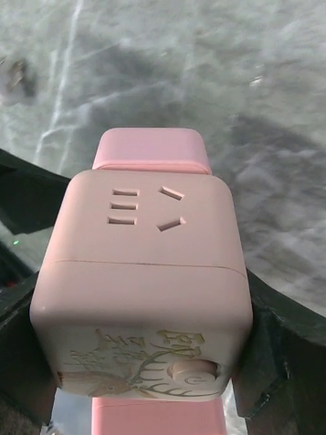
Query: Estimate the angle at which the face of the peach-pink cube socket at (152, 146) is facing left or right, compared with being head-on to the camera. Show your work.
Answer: Normal (right, down, forward): (0.04, -0.74, -0.67)
Result: 2 degrees right
